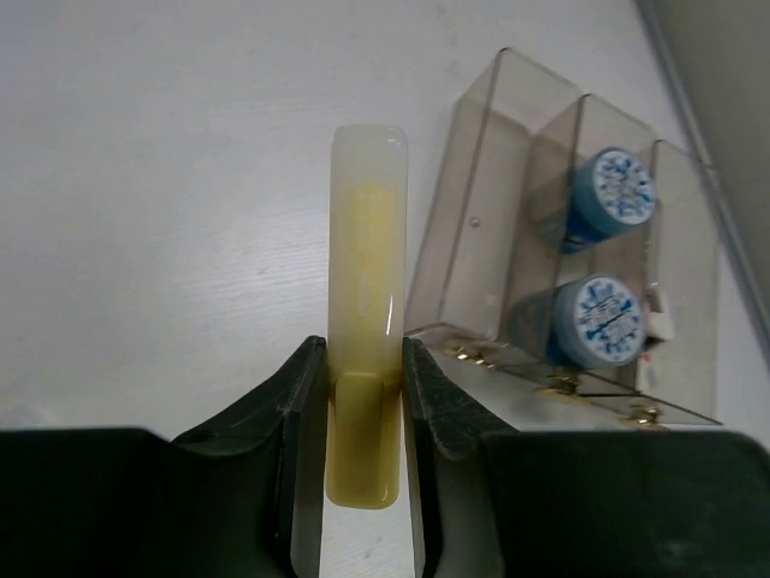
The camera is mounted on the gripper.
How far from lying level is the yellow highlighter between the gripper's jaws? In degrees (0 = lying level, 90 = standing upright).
10°

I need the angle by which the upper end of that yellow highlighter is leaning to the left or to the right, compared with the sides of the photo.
right by 1°

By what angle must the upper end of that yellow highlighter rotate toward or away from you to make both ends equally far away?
turn it toward me by 1°

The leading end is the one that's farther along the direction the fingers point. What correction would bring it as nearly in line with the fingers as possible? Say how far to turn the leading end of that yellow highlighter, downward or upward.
turn it down by 36°

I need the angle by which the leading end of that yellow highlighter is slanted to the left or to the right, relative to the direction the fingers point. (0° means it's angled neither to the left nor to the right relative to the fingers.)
right by 1°

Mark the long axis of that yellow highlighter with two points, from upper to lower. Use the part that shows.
(369, 125) and (363, 508)

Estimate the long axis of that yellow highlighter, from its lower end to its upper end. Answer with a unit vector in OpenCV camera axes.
x=0.01, y=-1.00, z=0.06

